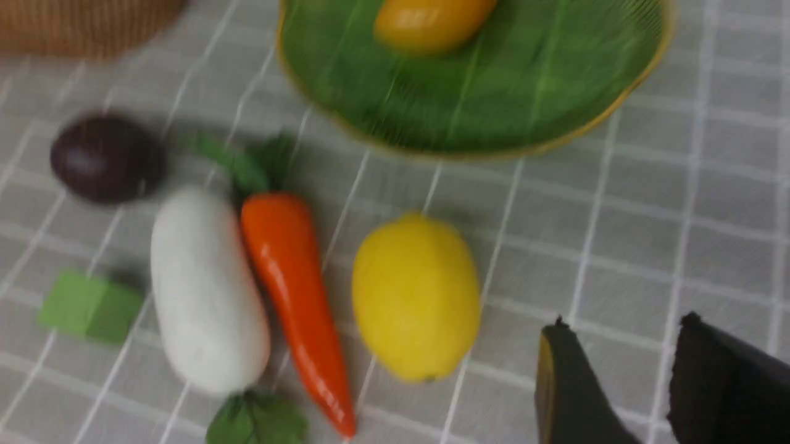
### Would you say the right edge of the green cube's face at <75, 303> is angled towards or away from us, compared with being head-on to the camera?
Towards us.

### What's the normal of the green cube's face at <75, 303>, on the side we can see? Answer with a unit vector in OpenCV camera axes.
x=-0.19, y=-0.40, z=-0.90

